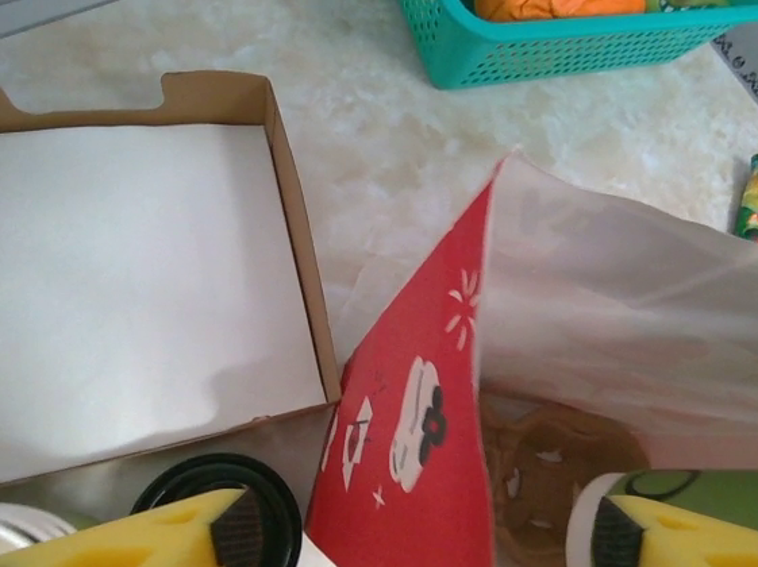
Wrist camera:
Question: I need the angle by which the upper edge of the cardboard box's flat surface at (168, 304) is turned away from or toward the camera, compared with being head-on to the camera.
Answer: 15 degrees away from the camera

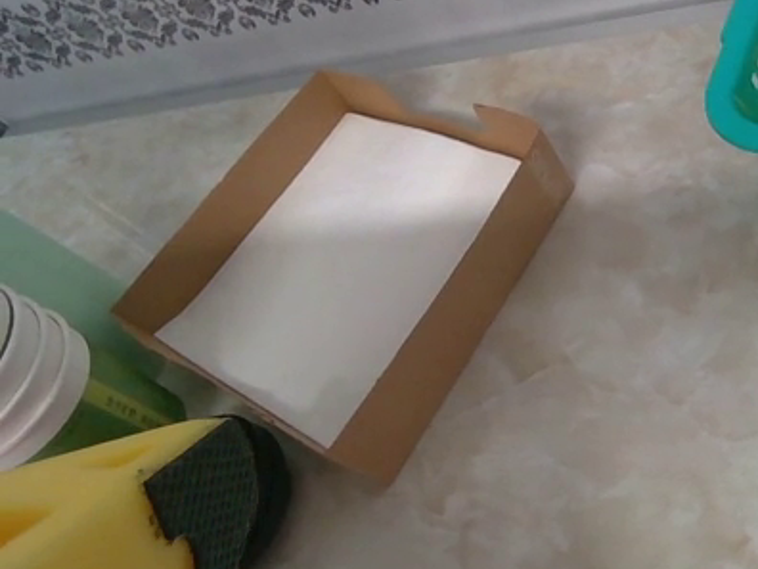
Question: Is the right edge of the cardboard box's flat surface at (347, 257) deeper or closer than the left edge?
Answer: closer

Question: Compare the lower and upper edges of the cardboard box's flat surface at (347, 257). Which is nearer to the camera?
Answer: the lower edge

